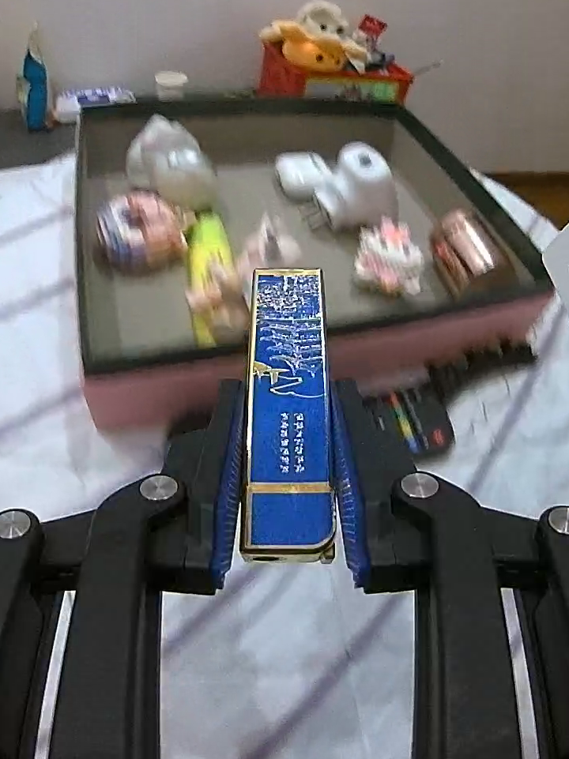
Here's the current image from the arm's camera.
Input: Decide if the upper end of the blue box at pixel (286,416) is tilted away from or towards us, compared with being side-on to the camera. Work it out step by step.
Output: Ends: upper (288,269); lower (283,561)
Axis, lower to upper (right, down, forward): [0.02, -0.84, 0.54]
Result: away
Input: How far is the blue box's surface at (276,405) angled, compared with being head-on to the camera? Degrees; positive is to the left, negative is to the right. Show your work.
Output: Normal (right, down, forward): [0.02, -0.55, -0.84]
Result: -1
